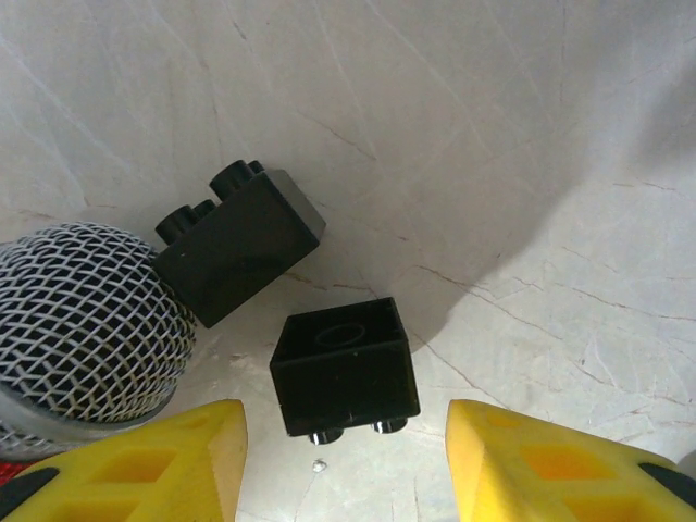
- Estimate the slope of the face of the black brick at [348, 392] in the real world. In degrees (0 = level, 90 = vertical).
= 3 degrees
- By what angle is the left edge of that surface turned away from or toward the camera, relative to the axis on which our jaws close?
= 1 degree toward the camera
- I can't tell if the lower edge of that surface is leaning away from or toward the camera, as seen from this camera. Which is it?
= away from the camera
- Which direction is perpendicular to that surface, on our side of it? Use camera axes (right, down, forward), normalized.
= [0.02, 0.17, -0.98]
